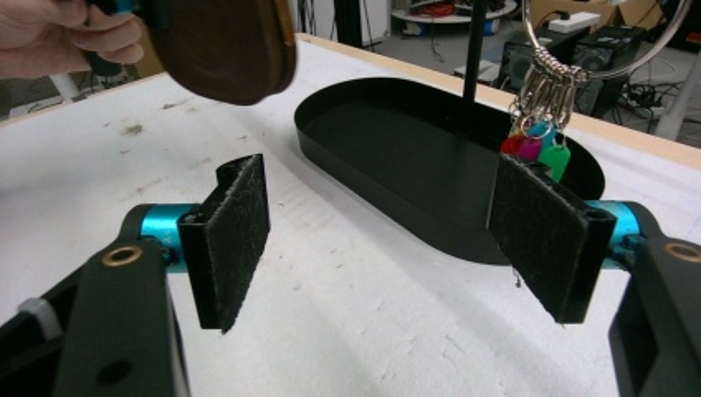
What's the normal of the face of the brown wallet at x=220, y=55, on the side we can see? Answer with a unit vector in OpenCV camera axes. [-0.44, 0.60, -0.67]
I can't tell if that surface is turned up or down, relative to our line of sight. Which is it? down
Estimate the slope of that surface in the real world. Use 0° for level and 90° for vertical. 90°
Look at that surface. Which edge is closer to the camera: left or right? right
